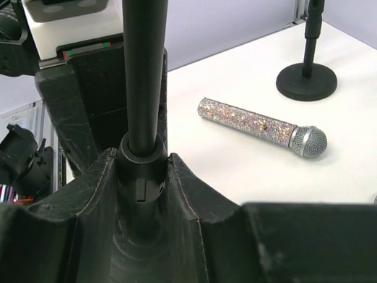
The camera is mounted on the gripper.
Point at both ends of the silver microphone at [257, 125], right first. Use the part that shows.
[326, 148] and [198, 106]

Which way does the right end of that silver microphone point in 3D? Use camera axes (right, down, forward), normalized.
x=0.78, y=0.34, z=-0.53

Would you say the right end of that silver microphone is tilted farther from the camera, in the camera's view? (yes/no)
no

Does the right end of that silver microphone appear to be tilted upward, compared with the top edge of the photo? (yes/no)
no

